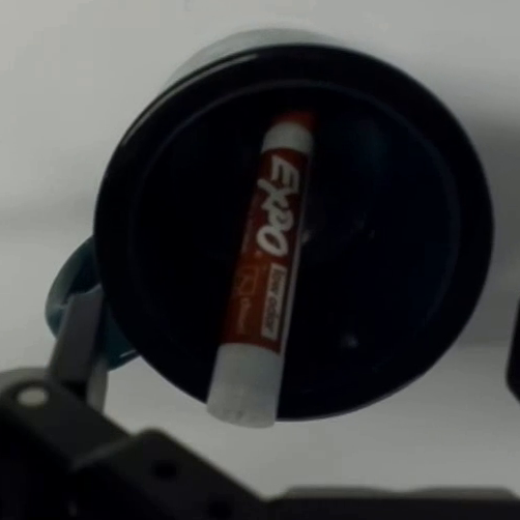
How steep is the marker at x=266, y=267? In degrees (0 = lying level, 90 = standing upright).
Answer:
48°
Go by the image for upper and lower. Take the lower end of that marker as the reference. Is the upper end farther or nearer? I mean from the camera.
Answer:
farther
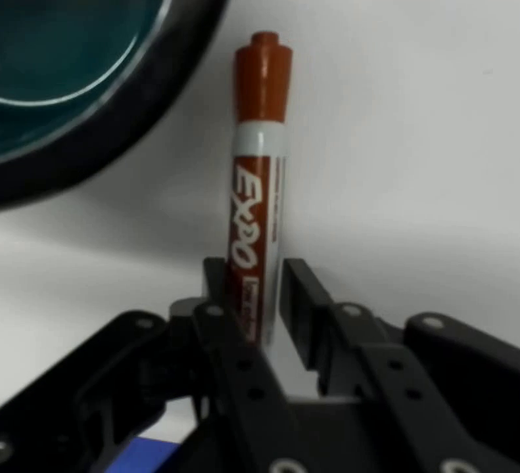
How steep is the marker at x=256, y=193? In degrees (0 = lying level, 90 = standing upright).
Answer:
12°
